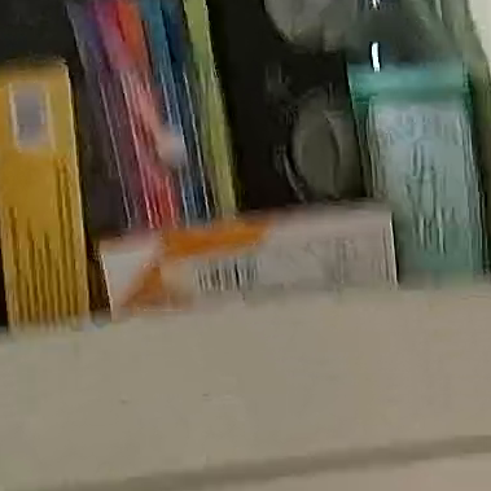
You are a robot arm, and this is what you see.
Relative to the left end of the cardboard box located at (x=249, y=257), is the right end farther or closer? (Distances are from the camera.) Farther
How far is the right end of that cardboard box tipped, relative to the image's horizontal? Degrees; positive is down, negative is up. -8
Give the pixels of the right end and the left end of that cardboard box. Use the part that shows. (x=395, y=240) and (x=104, y=278)
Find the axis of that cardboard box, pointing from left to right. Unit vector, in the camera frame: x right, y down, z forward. (0.95, -0.15, 0.27)
